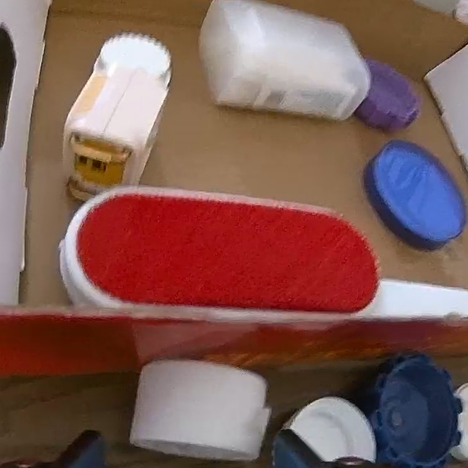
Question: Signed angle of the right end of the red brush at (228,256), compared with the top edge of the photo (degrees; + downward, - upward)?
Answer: 6

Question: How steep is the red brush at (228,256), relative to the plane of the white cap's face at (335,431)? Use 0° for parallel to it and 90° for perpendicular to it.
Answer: 1°

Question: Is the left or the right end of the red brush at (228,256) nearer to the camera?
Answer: Left

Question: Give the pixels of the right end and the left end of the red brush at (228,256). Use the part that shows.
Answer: (379,274) and (76,242)

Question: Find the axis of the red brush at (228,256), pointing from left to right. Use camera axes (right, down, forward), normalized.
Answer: x=0.94, y=0.11, z=0.31

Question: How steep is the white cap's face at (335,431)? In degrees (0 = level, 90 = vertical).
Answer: 0°

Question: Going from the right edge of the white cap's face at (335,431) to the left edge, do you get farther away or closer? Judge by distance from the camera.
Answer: Closer

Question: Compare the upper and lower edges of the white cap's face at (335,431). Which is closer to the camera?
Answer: Lower

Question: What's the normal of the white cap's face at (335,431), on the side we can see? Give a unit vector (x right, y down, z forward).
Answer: x=0.34, y=-0.49, z=-0.80

